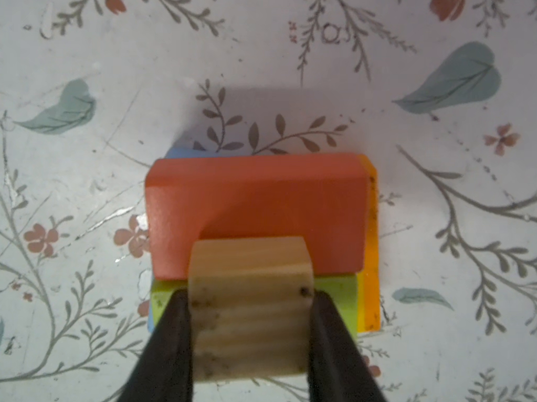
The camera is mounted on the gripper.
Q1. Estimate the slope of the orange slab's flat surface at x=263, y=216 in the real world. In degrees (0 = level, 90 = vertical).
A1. 1 degree

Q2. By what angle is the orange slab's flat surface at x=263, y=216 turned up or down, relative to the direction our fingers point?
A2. 13 degrees up

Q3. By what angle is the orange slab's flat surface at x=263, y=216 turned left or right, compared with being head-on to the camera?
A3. 3 degrees right

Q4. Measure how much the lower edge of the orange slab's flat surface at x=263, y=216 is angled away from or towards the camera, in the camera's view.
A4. 30 degrees away from the camera

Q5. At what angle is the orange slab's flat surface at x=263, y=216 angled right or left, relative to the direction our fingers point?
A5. 0 degrees

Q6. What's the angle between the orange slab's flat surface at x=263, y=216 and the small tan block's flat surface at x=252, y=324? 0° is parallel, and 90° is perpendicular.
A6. 3 degrees

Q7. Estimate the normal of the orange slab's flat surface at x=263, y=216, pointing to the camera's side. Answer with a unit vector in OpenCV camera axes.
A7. (0.06, 0.46, -0.88)

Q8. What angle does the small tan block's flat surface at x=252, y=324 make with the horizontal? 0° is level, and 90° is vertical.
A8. 4 degrees

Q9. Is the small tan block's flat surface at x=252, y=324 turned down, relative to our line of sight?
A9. yes

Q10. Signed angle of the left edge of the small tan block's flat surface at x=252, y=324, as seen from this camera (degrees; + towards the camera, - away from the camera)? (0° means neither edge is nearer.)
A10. 4

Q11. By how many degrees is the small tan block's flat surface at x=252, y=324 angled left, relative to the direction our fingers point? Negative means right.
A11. -3

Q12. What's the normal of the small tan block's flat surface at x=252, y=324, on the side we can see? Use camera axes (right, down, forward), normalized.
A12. (0.10, 0.43, -0.90)

